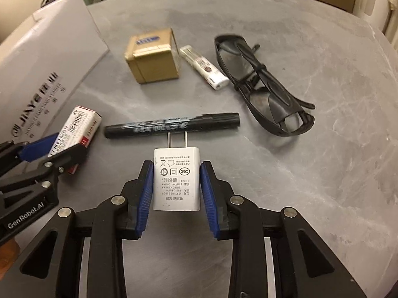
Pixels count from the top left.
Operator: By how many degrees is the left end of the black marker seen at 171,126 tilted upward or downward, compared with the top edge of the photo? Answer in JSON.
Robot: {"direction": "down", "degrees": 5}
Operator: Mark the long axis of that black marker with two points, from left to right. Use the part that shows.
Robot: 103,132 and 239,120
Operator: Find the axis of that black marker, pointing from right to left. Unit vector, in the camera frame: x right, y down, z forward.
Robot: x=-1.00, y=0.07, z=0.07
